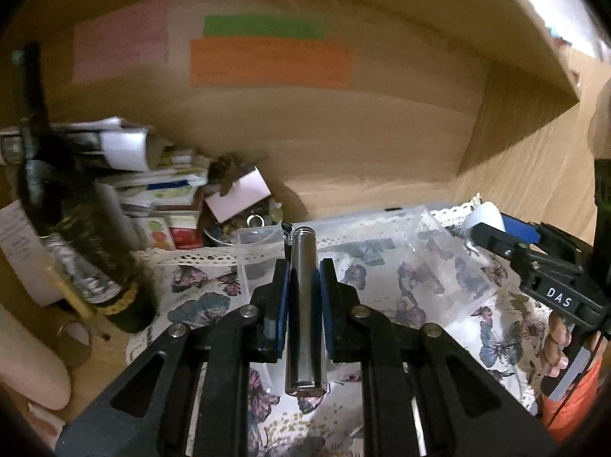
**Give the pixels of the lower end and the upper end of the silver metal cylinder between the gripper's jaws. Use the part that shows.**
(306,397) and (304,226)

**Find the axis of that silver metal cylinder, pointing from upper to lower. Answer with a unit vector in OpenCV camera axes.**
x=0.01, y=0.58, z=-0.81

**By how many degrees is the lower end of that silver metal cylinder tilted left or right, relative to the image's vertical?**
Right by 1 degree.

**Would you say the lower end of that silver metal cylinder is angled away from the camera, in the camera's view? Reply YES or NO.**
NO

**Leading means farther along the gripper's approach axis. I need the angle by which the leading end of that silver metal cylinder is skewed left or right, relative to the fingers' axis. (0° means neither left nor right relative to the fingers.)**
0 degrees.

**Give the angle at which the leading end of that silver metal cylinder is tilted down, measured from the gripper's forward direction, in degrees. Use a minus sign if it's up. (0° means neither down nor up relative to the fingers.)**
-15

